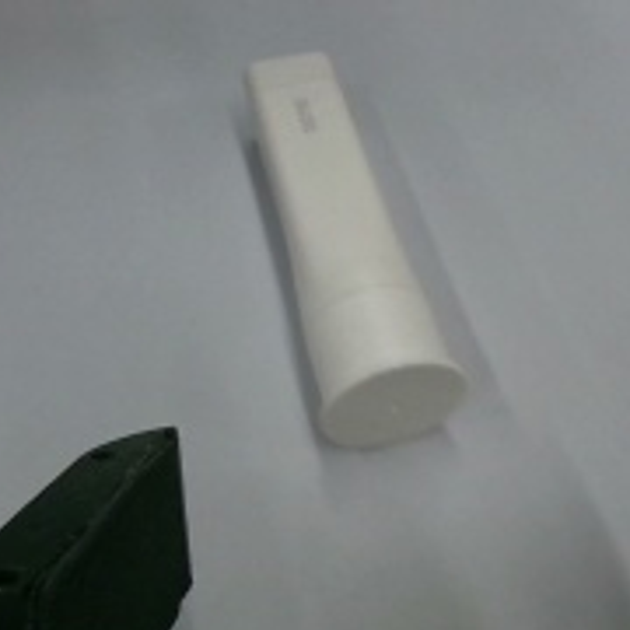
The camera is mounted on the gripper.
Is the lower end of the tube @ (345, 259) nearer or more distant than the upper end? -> nearer
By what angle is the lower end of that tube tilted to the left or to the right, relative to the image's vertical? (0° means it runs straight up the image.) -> right by 17 deg
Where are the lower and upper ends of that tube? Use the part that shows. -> (403, 442) and (281, 55)
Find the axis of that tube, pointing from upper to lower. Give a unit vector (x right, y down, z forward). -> [0.20, 0.75, -0.63]
